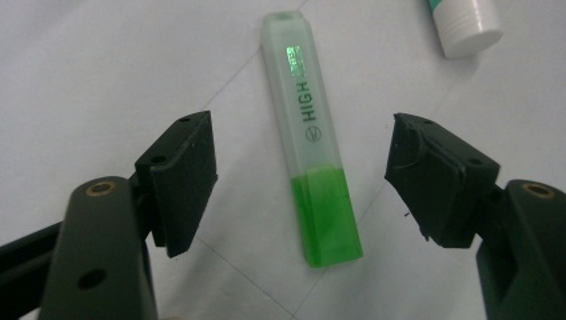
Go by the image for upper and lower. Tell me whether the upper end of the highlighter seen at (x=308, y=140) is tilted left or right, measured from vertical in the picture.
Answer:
left
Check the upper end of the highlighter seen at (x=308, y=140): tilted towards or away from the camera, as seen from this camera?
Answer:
away
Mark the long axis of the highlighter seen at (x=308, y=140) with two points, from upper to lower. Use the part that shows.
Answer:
(x=278, y=12) and (x=336, y=263)
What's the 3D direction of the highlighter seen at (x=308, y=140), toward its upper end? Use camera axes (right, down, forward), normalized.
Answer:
(-0.20, -0.97, 0.17)
